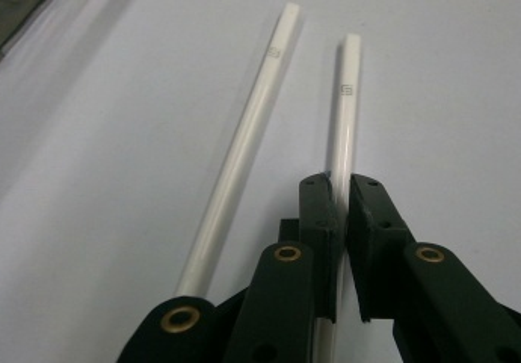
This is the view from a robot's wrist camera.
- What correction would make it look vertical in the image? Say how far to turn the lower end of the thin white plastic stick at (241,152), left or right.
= Turn it 20 degrees right
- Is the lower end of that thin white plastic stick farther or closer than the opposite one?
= Closer
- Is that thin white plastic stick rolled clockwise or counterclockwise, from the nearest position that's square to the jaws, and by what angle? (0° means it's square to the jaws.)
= 18 degrees clockwise
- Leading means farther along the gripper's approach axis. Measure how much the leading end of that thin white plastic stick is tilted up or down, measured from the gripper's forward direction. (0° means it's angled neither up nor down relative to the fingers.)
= 48 degrees up
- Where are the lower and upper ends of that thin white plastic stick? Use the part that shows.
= (188,298) and (296,5)
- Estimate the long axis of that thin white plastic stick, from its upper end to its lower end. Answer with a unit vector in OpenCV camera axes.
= x=-0.29, y=0.89, z=-0.36
